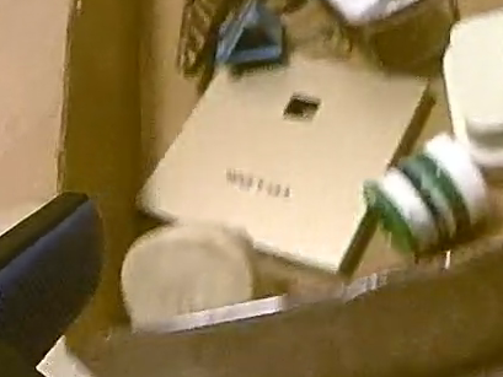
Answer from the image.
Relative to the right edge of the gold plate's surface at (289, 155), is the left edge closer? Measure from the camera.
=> No
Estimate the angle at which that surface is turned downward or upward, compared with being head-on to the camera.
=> Up by 38°
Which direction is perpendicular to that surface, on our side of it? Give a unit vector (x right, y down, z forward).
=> [-0.25, -0.58, -0.78]
